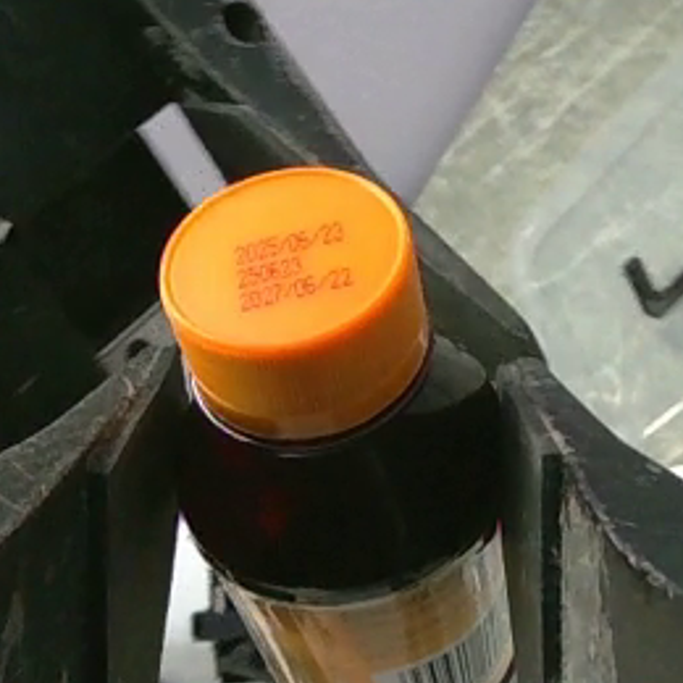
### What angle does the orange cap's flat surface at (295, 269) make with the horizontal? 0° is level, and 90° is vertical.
47°

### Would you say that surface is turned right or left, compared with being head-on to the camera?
left

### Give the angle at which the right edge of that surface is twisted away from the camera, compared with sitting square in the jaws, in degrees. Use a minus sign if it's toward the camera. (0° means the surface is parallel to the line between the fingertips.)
-8

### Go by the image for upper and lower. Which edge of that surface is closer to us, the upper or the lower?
the lower edge

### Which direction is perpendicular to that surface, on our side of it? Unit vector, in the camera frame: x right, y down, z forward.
x=-0.18, y=-0.60, z=-0.78

